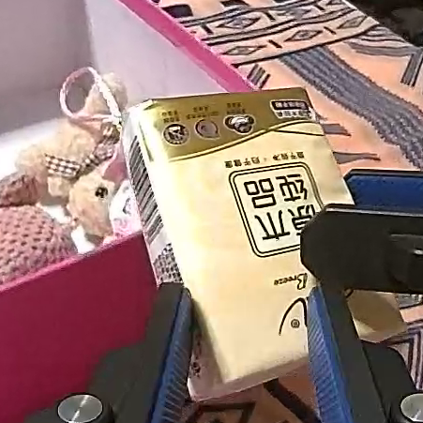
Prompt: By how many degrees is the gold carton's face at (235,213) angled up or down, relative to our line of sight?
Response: up by 23 degrees

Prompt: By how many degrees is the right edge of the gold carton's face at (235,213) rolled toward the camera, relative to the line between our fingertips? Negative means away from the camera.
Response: -17

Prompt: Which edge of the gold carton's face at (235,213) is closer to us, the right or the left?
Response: left

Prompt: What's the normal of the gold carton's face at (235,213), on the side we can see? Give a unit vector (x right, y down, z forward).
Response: (0.24, -0.37, -0.90)

